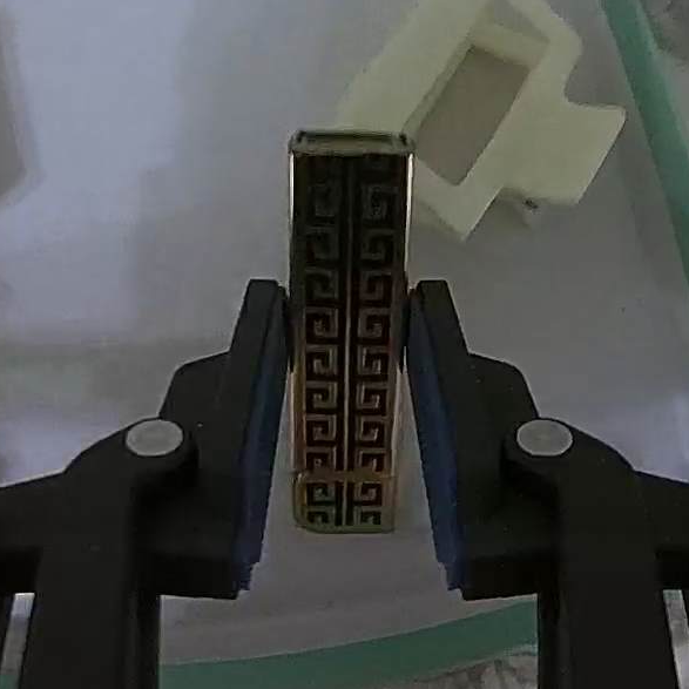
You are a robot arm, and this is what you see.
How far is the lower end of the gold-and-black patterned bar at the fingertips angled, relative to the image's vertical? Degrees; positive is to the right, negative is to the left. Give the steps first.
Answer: Ends: lower <345, 532>; upper <346, 132>
Result: 0
